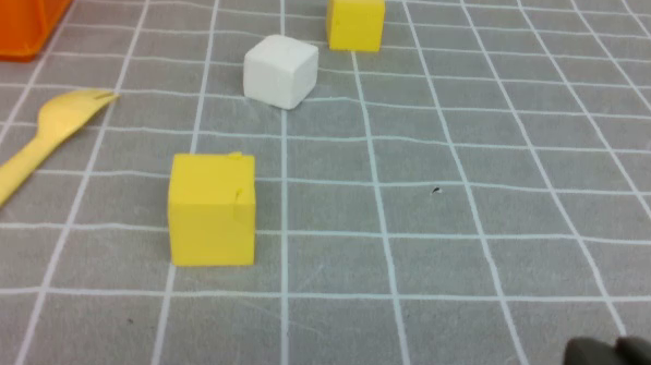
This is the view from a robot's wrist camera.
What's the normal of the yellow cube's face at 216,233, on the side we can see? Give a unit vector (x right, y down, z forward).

(0.09, 0.61, -0.79)

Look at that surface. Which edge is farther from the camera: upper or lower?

Lower

